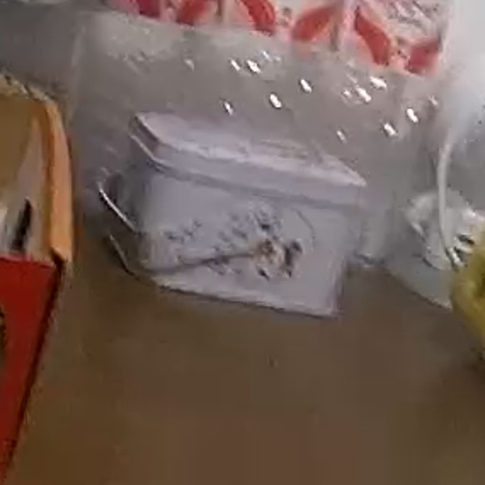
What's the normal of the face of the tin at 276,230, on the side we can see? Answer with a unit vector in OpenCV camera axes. (0.30, 0.24, -0.92)
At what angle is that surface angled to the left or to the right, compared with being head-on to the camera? 20° to the right
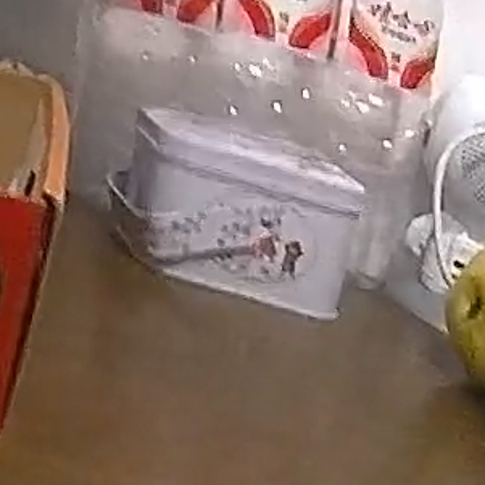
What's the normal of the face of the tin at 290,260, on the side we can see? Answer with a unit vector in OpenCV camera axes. (0.28, 0.23, -0.93)
